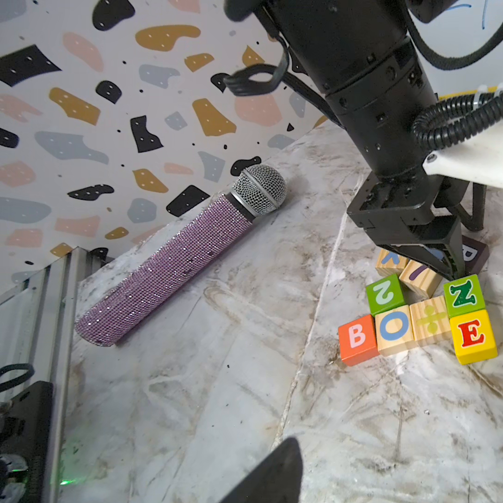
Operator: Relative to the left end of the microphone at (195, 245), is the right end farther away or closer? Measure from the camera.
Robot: Closer
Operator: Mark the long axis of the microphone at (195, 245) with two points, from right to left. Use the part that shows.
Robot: (278, 172) and (87, 340)
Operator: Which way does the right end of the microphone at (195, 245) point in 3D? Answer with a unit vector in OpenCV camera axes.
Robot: (0.70, -0.70, -0.13)
